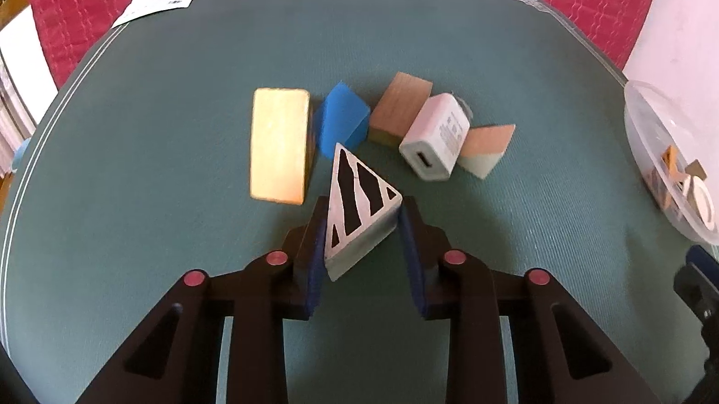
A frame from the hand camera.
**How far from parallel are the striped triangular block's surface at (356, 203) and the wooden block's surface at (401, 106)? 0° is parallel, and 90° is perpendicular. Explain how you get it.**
Normal (right, down, forward): (-0.05, -0.44, -0.90)
Other normal: (0.05, -0.44, -0.90)
Result: 6°.

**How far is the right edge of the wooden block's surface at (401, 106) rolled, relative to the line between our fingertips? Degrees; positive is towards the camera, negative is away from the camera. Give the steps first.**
Normal (right, down, forward): (0.05, -0.44, -0.90)
Line between the fingertips: (1.00, 0.01, -0.02)
Result: -4

